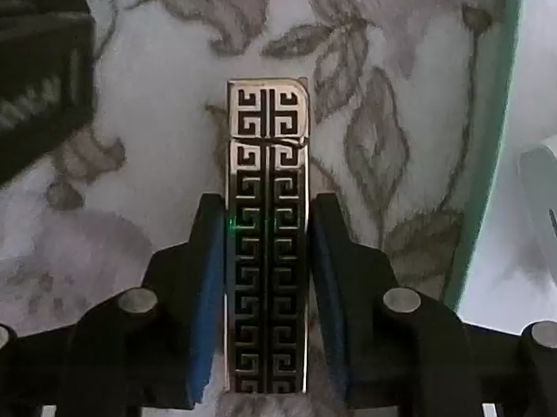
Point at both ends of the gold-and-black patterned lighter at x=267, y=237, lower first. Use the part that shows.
x=264, y=393 and x=269, y=79
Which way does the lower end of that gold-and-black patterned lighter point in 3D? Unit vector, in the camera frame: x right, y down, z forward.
x=-0.01, y=1.00, z=0.04
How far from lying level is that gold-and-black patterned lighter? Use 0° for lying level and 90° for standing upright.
2°
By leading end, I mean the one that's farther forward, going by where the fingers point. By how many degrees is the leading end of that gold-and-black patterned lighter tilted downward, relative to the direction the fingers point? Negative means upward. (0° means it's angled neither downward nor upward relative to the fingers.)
-63
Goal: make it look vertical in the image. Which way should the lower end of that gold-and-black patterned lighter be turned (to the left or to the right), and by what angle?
turn it 1° right
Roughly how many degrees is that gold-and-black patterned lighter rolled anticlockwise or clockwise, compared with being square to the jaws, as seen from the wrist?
1° clockwise
